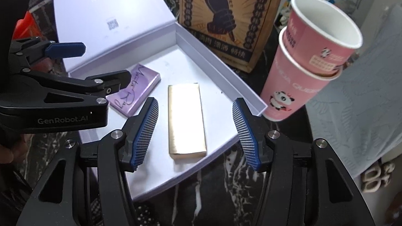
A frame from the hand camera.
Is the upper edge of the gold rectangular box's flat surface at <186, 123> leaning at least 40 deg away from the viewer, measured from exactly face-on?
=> no
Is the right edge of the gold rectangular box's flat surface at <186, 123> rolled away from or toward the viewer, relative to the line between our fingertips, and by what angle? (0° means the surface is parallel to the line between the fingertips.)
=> toward by 2 deg
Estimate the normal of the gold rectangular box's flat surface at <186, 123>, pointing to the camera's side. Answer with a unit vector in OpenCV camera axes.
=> x=-0.01, y=-0.41, z=-0.91
